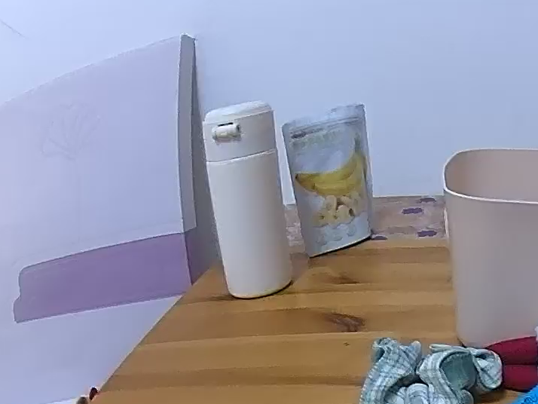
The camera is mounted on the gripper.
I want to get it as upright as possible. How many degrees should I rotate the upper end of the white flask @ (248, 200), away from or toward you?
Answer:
turn it 2 deg away from me
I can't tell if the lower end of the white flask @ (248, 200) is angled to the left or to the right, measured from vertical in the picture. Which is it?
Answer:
to the right
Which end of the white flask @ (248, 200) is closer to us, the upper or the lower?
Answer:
the upper end
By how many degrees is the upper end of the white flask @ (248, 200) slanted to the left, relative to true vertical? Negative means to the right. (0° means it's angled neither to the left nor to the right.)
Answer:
0
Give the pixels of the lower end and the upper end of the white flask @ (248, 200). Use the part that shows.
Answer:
(264, 296) and (236, 104)
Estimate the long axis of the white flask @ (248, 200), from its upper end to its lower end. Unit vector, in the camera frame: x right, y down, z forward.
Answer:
(0.16, 0.95, 0.26)
